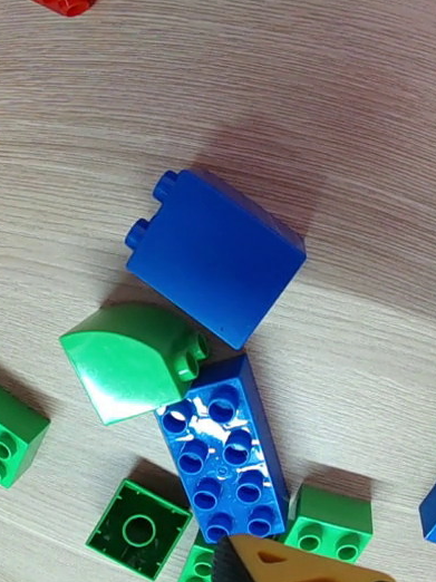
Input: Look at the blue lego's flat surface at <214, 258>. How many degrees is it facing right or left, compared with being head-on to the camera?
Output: 10 degrees left.
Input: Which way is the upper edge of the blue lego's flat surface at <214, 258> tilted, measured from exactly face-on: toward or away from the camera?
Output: Toward the camera.
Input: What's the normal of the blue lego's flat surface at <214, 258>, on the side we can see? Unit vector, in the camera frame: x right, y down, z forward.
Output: x=-0.16, y=0.24, z=-0.96
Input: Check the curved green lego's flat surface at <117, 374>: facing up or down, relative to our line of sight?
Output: Down.
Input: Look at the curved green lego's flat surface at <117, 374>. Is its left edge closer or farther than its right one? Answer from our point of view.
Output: Farther.
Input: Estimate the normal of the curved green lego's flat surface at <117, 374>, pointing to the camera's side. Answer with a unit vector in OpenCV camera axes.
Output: x=-0.16, y=0.23, z=-0.96
